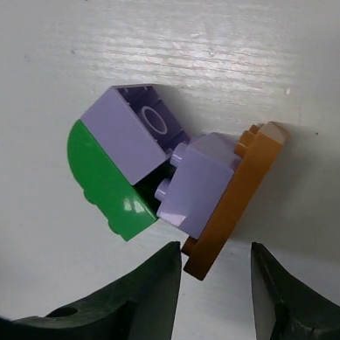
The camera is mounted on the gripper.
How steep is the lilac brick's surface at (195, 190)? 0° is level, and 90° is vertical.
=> 2 deg
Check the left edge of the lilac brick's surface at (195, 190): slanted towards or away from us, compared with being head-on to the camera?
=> away
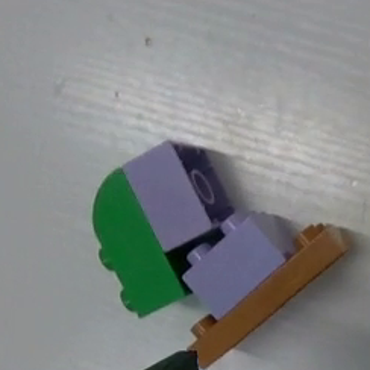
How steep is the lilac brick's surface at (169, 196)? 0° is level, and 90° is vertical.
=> 3 deg
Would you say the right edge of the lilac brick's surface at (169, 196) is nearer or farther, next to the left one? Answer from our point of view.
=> nearer
